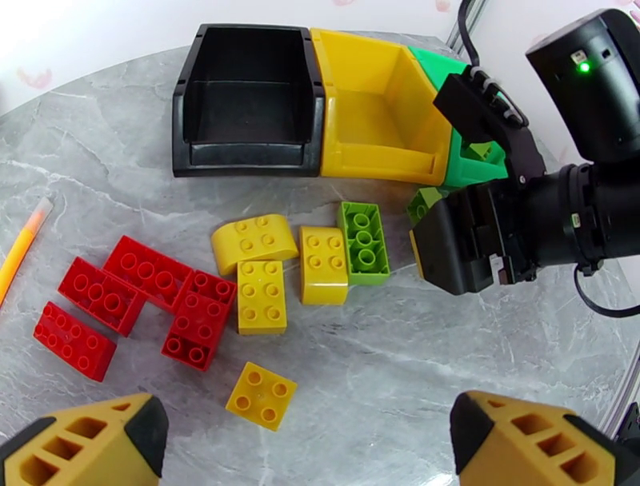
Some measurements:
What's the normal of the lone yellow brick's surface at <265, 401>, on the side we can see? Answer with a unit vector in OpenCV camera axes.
[0.24, -0.46, -0.86]
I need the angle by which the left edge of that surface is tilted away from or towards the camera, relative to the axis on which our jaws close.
12 deg towards
